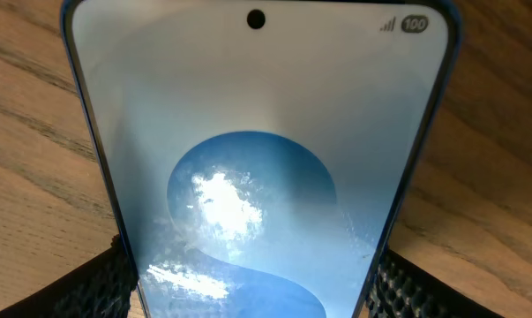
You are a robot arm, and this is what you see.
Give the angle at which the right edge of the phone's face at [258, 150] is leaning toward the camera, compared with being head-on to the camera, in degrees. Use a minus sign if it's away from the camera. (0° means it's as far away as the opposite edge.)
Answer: 1
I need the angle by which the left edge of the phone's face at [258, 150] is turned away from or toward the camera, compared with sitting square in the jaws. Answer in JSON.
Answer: {"direction": "away", "degrees": 2}
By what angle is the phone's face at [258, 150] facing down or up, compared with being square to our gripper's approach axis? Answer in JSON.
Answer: {"direction": "none", "degrees": 0}
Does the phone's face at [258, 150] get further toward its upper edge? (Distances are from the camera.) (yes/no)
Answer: No.
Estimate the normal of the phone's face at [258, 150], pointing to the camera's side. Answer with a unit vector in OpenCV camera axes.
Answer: [0.01, 0.44, -0.90]
